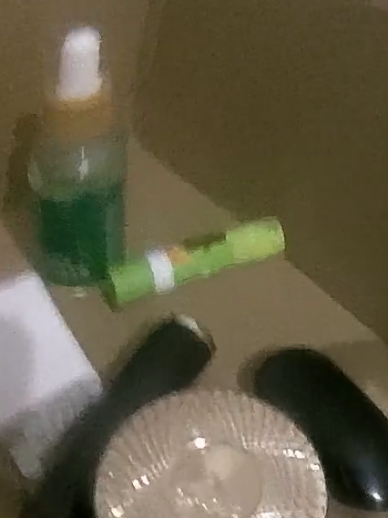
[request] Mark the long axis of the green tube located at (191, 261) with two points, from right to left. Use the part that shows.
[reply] (284, 232) and (100, 295)
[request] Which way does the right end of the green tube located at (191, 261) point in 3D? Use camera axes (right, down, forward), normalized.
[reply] x=0.90, y=-0.28, z=0.33
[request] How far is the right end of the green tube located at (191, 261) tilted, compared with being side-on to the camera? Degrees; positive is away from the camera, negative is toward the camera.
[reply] 19
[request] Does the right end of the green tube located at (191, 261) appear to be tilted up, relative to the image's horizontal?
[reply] Yes.
